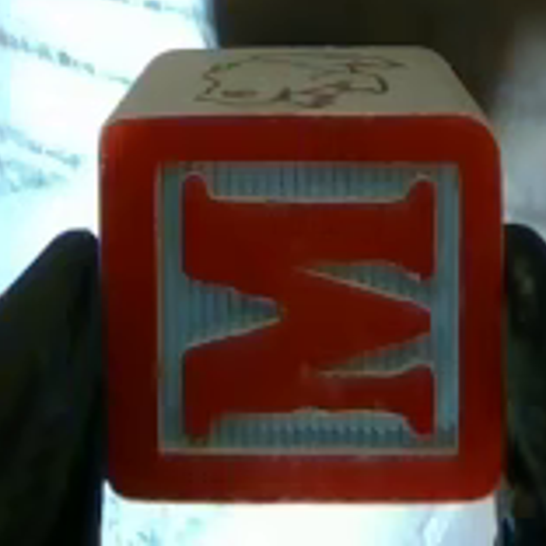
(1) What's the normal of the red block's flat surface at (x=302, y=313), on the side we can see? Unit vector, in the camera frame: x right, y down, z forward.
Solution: x=-0.02, y=0.32, z=-0.95
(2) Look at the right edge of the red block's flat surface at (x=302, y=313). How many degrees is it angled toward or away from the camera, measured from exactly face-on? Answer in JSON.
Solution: {"direction": "none", "degrees": 0}
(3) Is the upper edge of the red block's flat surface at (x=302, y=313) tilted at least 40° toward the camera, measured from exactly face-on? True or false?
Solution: False
